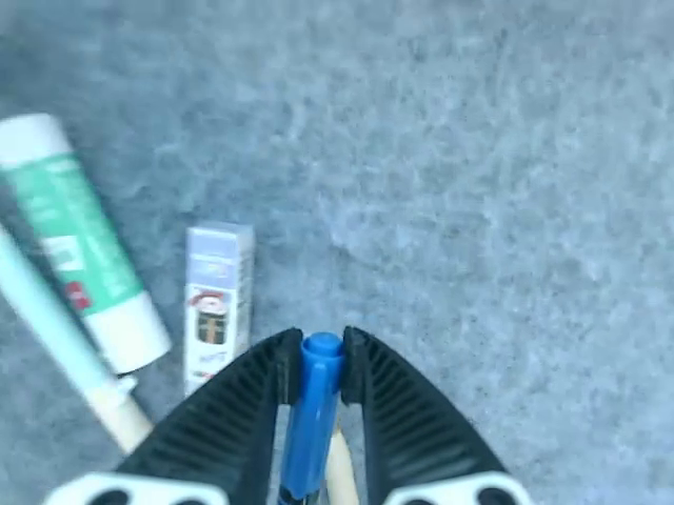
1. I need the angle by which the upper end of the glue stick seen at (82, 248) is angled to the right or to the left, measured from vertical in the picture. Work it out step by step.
Ends: upper (15, 116); lower (144, 365)
Result: 27 degrees left
